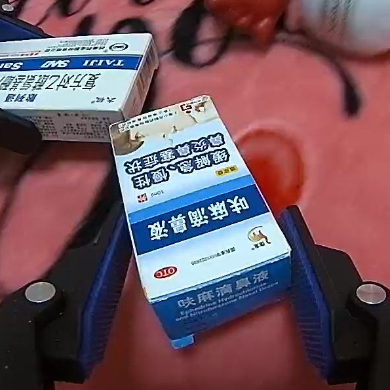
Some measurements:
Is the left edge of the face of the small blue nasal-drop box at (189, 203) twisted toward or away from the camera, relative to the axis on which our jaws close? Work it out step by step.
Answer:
Normal (right, down, forward): x=-0.17, y=-0.59, z=-0.79
Line between the fingertips: x=1.00, y=0.00, z=-0.01
Result: Away
